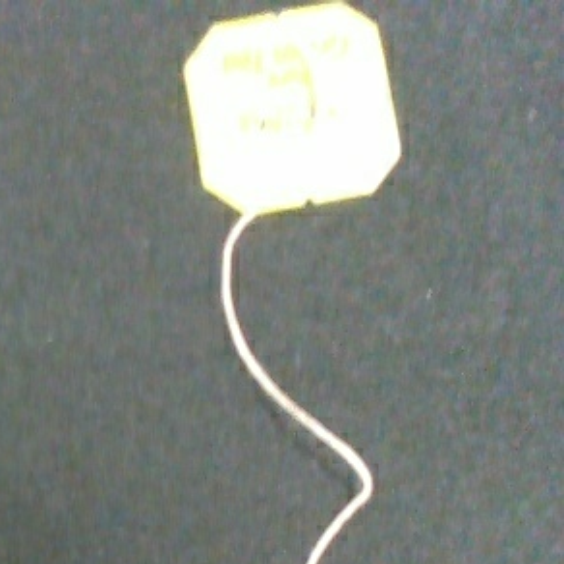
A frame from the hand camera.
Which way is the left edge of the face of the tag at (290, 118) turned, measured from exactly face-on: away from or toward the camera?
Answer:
toward
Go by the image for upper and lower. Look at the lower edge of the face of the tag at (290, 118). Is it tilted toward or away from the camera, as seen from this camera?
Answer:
toward
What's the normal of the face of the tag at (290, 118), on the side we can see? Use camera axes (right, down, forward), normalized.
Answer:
[0.25, -0.15, -0.96]
